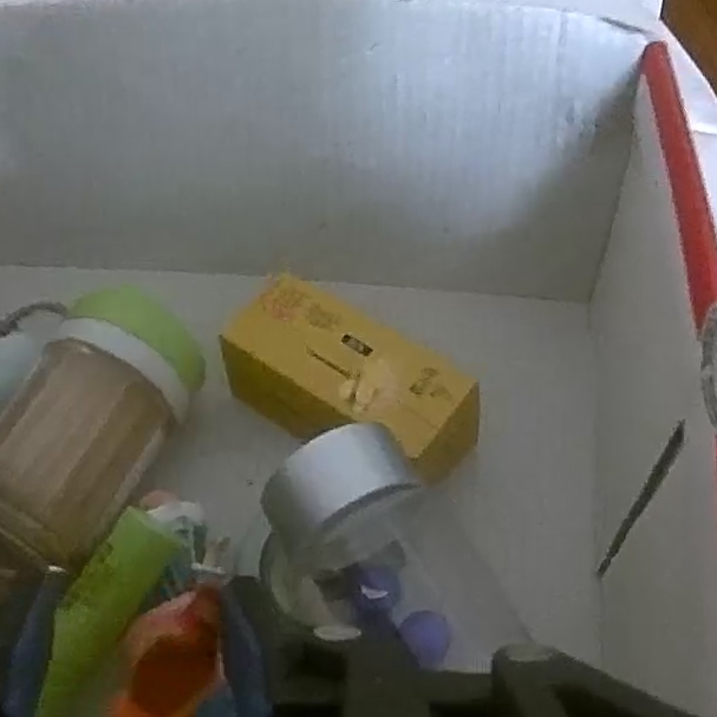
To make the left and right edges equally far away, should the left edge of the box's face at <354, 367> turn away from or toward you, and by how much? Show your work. Normal (right, down, forward): (-0.03, -0.57, -0.82)
Result: turn it toward me by 3°
